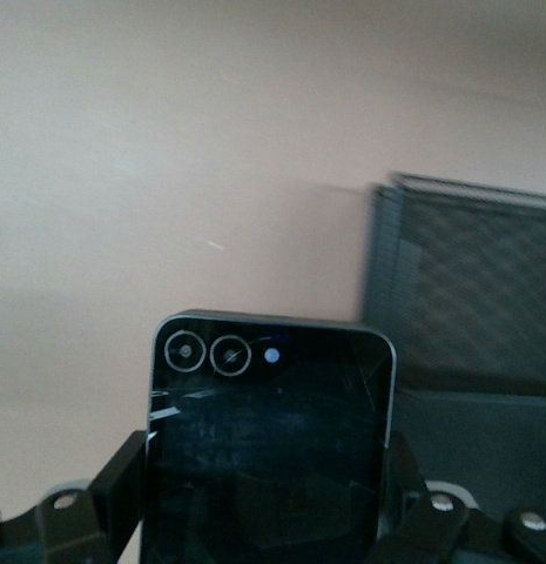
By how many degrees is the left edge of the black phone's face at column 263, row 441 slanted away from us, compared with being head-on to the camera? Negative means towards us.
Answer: 4
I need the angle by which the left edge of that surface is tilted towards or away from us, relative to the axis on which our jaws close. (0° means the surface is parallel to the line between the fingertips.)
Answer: Towards us by 1 deg.
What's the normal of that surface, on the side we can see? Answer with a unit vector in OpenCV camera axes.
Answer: (-0.04, -0.01, -1.00)
